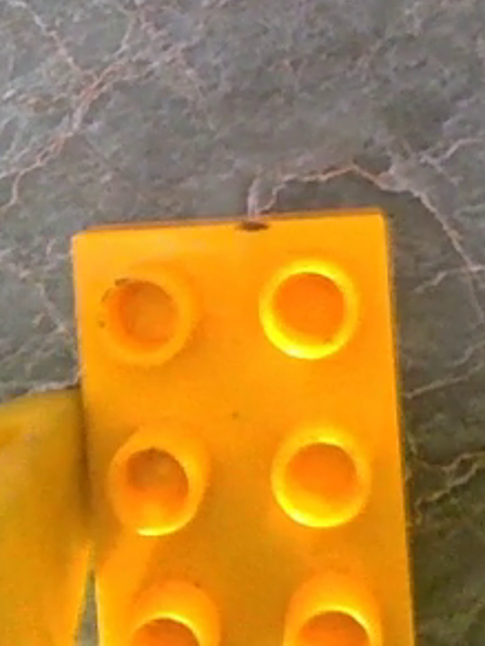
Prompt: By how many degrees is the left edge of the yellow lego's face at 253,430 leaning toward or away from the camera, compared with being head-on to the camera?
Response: Away by 7°.

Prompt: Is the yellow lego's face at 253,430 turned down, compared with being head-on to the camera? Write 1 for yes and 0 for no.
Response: 1

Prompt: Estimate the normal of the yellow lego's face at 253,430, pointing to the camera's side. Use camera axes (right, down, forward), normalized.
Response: x=-0.13, y=0.25, z=-0.96

